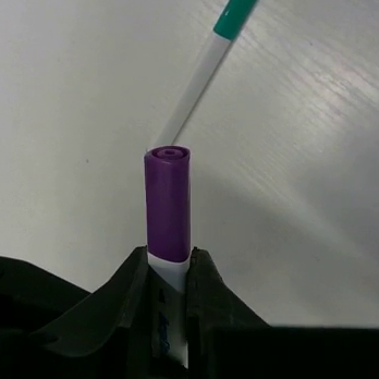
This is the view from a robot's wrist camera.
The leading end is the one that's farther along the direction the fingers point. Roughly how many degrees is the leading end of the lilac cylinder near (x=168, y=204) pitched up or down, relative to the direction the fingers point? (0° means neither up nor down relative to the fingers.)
Up by 71°.
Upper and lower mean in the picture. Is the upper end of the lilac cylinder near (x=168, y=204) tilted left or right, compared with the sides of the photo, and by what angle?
Left by 1°.
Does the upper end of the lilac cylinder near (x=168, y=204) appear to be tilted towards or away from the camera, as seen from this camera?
Towards.
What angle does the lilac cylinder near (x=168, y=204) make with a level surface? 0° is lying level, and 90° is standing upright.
12°.
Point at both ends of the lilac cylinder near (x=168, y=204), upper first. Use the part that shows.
(x=167, y=146) and (x=168, y=262)
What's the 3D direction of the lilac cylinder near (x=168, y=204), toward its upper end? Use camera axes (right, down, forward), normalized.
[0.02, -0.88, -0.48]
